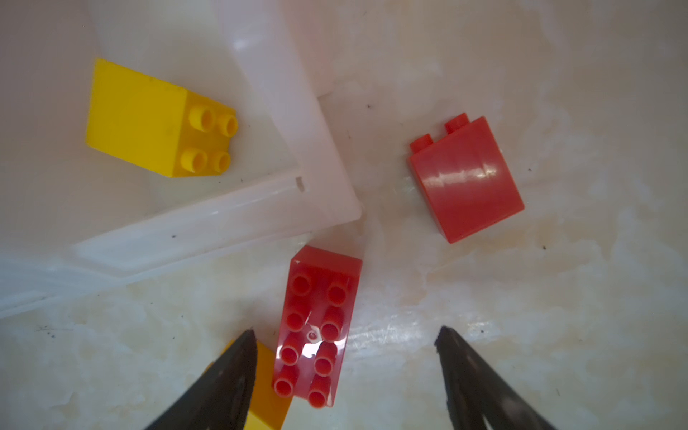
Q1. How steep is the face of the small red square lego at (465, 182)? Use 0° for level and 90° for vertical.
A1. 1°

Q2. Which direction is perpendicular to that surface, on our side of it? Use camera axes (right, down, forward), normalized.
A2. x=-0.16, y=0.17, z=-0.97

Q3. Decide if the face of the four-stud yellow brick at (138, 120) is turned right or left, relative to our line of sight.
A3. left

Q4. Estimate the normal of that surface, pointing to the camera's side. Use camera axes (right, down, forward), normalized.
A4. x=-0.13, y=0.18, z=-0.97

